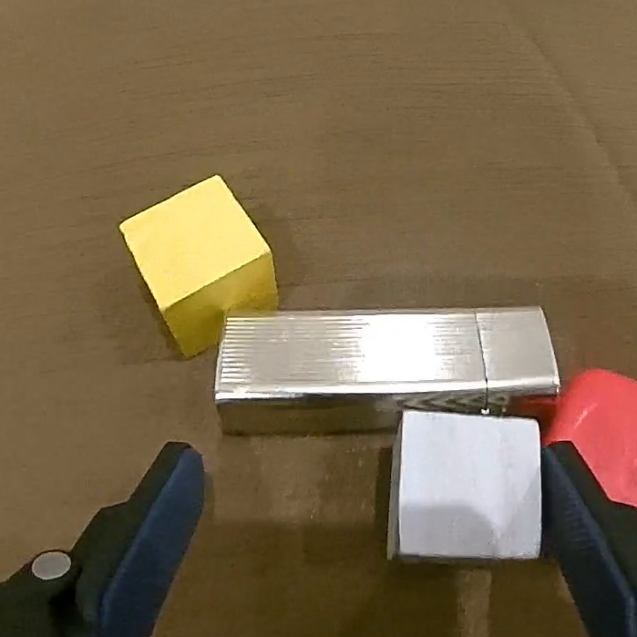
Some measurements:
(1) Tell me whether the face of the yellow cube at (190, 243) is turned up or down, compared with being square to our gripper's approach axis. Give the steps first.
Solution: Normal (right, down, forward): [0.02, -0.44, -0.90]
Fingers: [0.08, -0.29, 0.95]
Result: up
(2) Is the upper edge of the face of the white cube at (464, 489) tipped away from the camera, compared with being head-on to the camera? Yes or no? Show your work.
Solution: Normal (right, down, forward): [-0.02, -0.46, -0.89]
Result: yes
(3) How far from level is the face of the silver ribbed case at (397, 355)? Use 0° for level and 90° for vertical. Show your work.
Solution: Normal (right, down, forward): [-0.04, -0.56, -0.83]
Up: [-0.03, -0.45, -0.89]
Result: 7°
